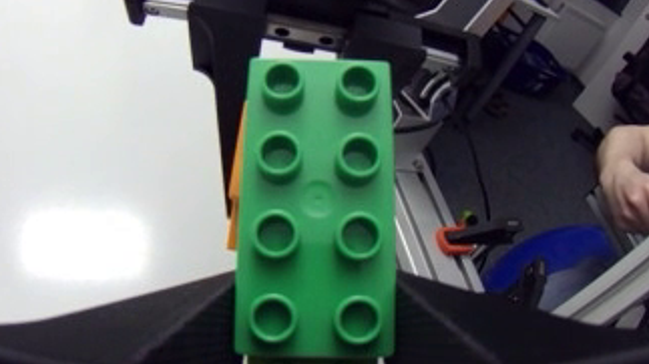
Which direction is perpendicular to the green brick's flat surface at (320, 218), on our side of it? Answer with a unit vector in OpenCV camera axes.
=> x=0.02, y=-0.23, z=-0.97
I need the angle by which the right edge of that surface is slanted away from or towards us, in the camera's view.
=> 0 degrees
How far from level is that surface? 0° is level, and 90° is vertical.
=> 35 degrees
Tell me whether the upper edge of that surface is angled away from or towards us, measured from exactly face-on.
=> away from us
